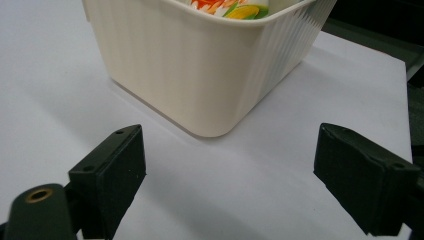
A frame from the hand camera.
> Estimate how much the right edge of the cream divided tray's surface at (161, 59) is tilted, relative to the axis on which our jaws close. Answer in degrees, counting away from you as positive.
-37
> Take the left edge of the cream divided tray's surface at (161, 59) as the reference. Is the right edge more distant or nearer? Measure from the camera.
nearer
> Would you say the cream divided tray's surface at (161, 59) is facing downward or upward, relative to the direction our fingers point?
down
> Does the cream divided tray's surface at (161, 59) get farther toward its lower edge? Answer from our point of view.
yep
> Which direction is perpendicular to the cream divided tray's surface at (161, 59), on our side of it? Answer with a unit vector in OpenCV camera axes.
(-0.60, 0.57, -0.57)
